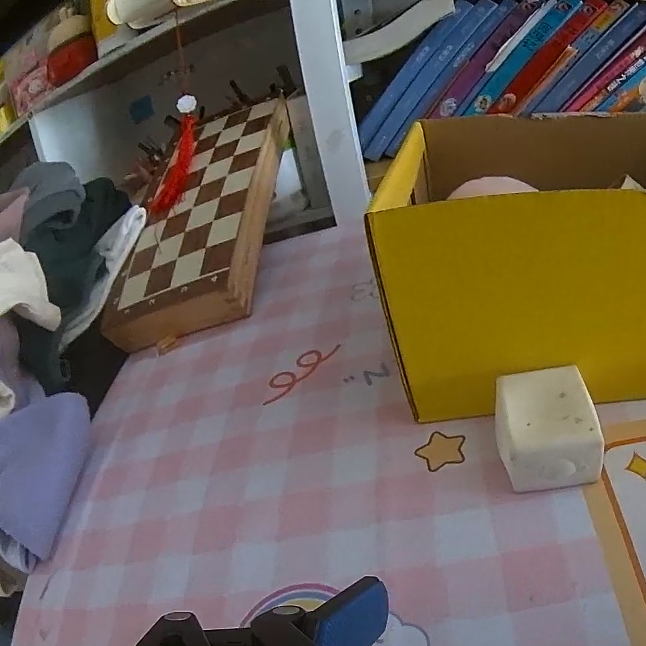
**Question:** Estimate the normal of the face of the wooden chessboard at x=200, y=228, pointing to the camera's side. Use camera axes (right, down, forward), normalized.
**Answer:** (-0.34, -0.51, -0.79)

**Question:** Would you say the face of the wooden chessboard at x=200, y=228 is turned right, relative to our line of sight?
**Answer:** nope

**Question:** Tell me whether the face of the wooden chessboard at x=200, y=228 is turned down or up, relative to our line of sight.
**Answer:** up

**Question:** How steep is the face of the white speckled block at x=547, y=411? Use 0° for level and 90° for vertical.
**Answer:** 2 deg

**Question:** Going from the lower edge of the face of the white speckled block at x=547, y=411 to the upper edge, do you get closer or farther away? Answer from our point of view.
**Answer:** farther away

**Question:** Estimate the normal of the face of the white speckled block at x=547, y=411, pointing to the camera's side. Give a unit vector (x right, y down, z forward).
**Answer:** (-0.30, -0.80, -0.52)

